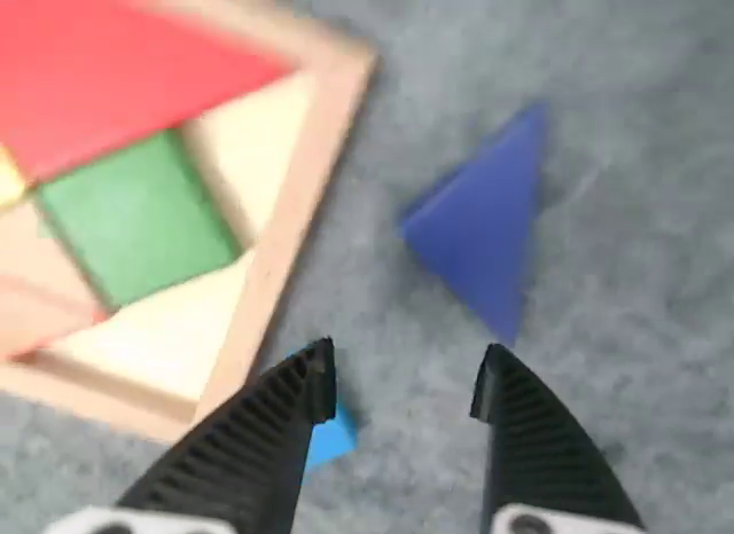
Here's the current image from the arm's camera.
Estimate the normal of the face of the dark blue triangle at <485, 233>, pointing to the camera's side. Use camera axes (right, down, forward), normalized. x=0.03, y=0.33, z=-0.94
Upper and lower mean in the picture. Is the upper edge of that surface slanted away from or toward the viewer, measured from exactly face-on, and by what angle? Toward by 16 deg
